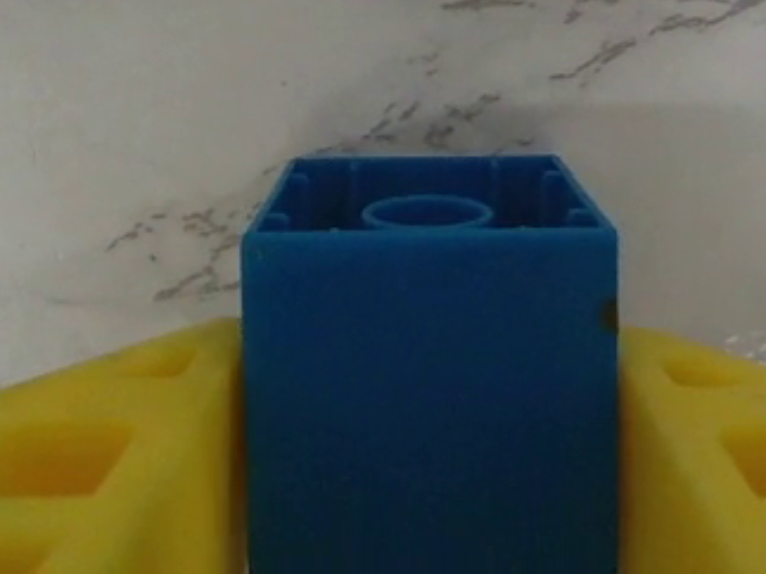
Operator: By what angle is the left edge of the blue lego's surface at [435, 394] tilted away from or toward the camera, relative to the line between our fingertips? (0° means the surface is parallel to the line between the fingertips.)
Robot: 1 degree toward the camera
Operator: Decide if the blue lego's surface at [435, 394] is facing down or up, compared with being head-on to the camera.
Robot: down
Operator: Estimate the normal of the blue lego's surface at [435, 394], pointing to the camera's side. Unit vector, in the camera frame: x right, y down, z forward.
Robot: (-0.04, 0.28, -0.96)
